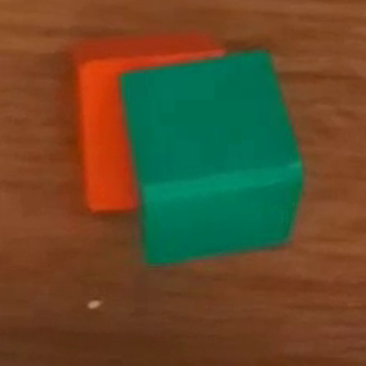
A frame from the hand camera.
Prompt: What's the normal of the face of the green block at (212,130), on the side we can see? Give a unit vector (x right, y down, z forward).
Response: [-0.04, -0.39, -0.92]

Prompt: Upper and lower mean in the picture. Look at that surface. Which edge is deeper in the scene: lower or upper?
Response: the upper edge

